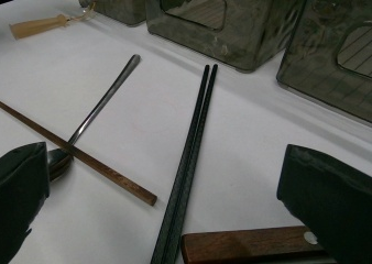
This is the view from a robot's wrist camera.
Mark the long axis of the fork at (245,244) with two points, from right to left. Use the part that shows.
(321,241) and (181,246)
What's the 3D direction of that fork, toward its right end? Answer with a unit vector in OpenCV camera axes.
x=0.99, y=-0.08, z=0.11
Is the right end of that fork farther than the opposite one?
yep
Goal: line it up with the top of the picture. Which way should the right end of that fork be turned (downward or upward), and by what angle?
turn it 2° down
